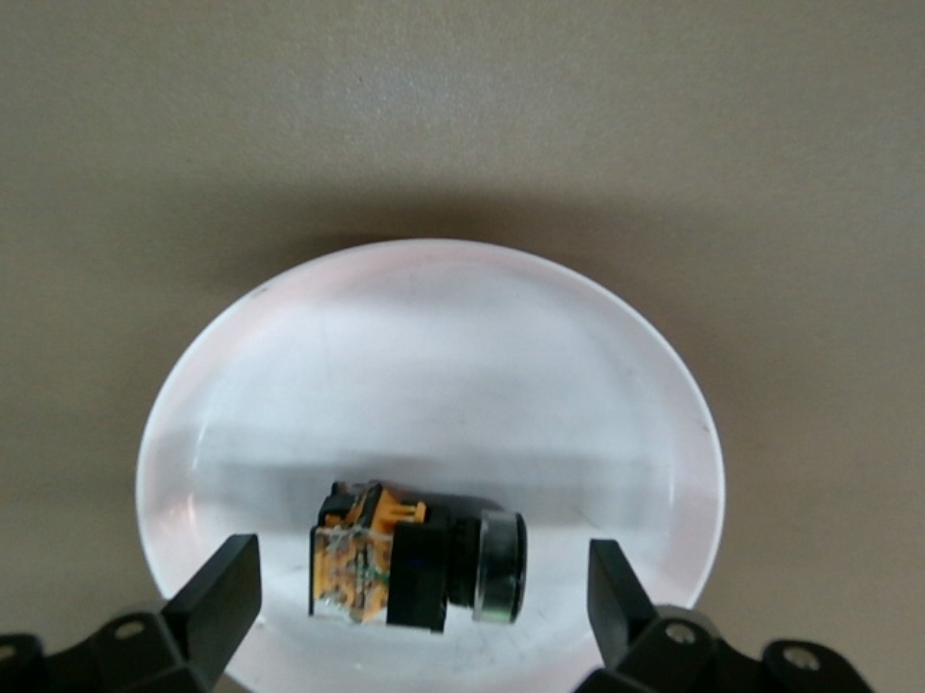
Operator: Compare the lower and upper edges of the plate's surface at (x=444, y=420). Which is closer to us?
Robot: upper
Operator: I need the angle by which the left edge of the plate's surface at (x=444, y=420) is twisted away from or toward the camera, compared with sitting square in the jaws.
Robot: 1 degree toward
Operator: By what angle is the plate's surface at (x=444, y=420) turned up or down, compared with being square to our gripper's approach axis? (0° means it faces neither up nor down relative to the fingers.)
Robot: 12 degrees down
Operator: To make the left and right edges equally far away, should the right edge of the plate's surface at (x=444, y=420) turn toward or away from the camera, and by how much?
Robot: 0 degrees
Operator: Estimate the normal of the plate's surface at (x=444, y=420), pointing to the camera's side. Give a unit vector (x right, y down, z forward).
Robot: (0.02, 0.31, -0.95)
